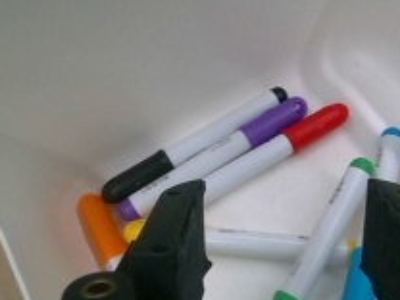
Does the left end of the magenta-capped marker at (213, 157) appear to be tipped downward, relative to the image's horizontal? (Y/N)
Y
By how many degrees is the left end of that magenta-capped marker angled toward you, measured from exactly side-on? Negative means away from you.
7
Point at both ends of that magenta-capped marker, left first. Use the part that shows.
(118, 211) and (306, 103)
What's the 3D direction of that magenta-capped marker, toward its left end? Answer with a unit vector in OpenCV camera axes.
(-0.86, 0.49, -0.10)
